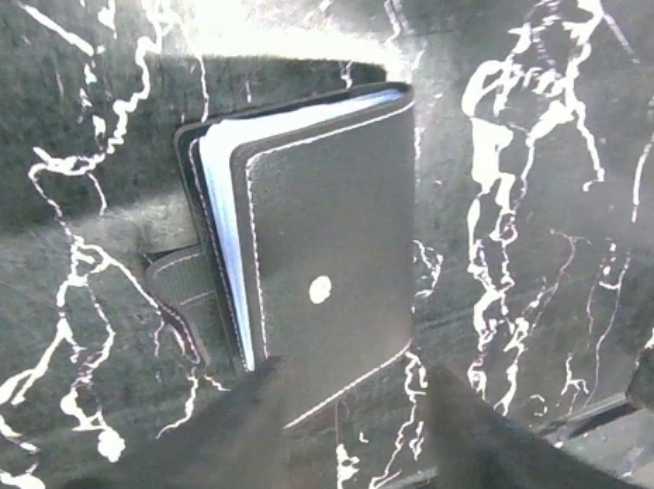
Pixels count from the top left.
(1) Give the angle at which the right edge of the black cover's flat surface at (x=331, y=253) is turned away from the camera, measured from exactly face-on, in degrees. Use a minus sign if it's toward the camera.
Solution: 48
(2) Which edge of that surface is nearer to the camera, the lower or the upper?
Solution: The upper edge
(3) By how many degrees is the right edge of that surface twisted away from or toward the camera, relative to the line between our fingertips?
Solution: 47 deg away from the camera
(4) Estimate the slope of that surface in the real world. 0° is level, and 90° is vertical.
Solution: 23 deg
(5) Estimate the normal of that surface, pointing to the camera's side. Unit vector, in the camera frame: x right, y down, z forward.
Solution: (0.70, 0.33, -0.64)
